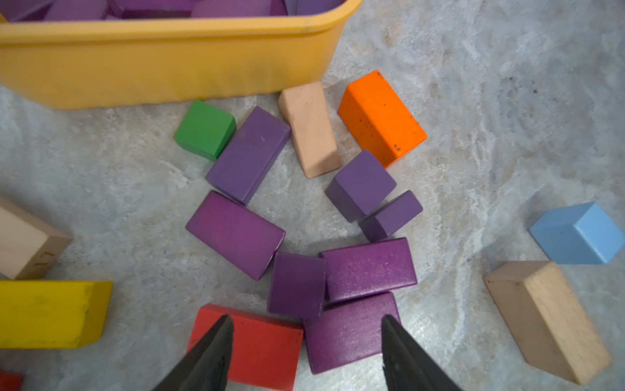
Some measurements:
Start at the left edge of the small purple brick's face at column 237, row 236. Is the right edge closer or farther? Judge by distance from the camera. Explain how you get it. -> Normal (right, down, forward): x=-0.16, y=-0.23, z=-0.96
Result: Closer.
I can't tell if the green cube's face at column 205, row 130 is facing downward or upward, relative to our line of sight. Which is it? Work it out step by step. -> Normal (right, down, forward): x=0.18, y=-0.19, z=-0.96
Result: Up.
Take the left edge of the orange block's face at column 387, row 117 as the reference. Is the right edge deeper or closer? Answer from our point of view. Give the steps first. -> Normal (right, down, forward): x=0.13, y=-0.23, z=-0.96
Result: Deeper.
